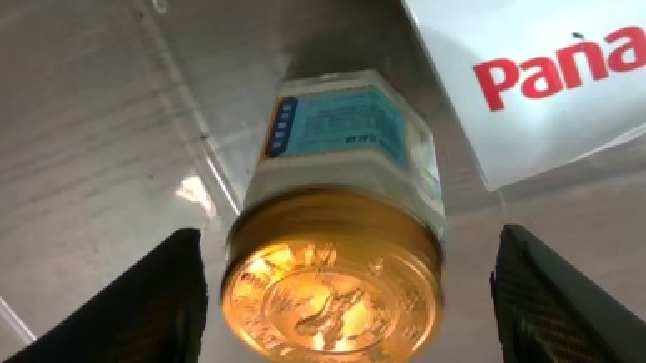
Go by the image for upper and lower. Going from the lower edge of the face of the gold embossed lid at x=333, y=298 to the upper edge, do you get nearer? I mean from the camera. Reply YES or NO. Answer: YES
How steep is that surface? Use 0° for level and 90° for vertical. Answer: 6 degrees
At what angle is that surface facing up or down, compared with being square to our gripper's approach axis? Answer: 5 degrees up
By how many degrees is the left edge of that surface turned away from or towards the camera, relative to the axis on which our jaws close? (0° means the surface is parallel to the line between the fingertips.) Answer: 5 degrees away
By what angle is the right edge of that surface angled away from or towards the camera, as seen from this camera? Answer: 9 degrees towards
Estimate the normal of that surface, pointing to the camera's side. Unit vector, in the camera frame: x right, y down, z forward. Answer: [-0.13, 0.54, -0.83]
